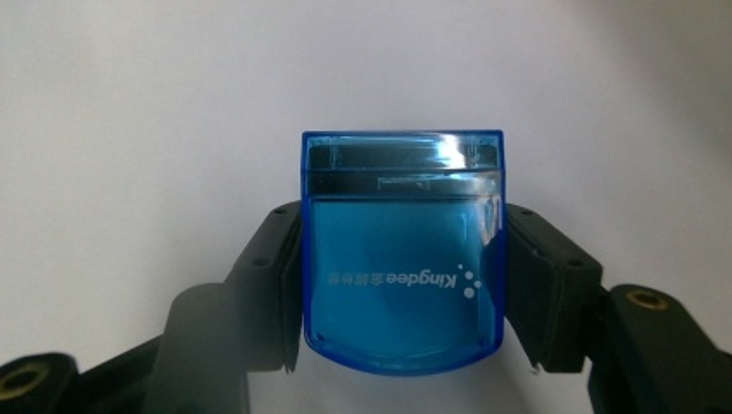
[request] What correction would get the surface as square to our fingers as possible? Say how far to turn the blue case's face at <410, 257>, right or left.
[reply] Turn it 2 degrees right.
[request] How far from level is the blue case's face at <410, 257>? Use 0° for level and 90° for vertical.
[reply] 11 degrees.
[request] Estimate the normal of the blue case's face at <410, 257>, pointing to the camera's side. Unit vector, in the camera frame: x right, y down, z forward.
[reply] [-0.02, -0.09, -1.00]
